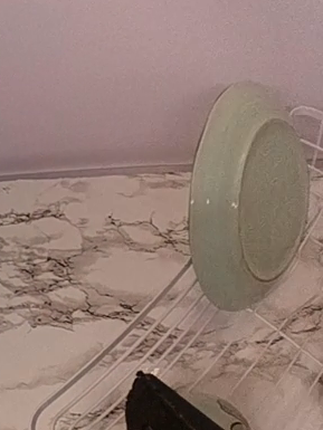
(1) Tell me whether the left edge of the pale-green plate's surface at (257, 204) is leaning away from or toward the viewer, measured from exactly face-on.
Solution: Toward.
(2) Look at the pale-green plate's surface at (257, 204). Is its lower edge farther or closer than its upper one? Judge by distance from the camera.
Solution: Farther.
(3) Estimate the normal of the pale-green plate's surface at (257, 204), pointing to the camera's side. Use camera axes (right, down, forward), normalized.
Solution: x=0.66, y=0.10, z=-0.74
